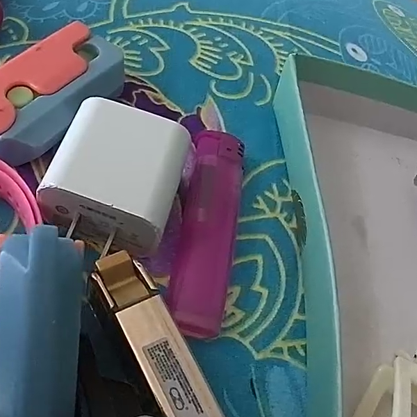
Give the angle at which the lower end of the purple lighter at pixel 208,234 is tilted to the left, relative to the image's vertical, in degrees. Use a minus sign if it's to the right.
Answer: 9
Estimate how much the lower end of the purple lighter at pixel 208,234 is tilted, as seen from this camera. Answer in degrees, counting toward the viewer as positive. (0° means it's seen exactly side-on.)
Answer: 31
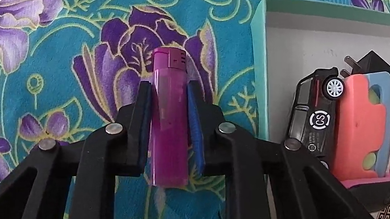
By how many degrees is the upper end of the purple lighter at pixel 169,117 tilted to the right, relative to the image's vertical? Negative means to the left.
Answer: 2
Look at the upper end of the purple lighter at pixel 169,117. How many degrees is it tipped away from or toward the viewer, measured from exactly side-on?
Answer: 5 degrees away from the viewer
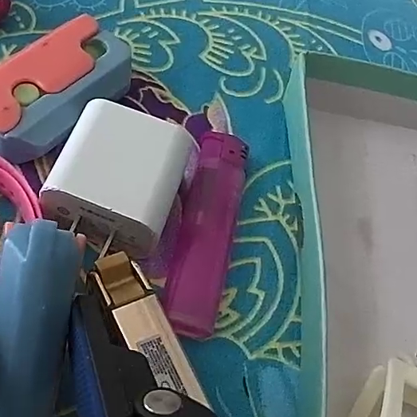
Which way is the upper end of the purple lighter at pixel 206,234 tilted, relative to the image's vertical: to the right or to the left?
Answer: To the right
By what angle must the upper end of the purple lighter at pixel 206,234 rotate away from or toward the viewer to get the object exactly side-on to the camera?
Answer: Turn it 33 degrees toward the viewer
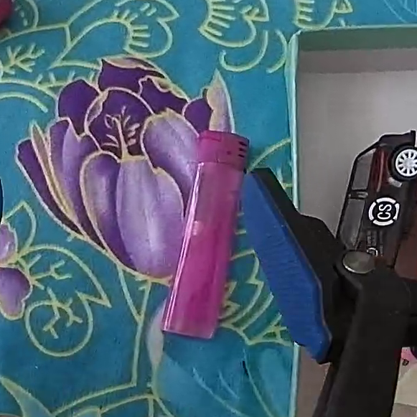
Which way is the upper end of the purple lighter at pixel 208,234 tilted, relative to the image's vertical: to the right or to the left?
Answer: To the right
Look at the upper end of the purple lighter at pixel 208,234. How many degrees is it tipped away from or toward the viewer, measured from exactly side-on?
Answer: 6 degrees away from the viewer
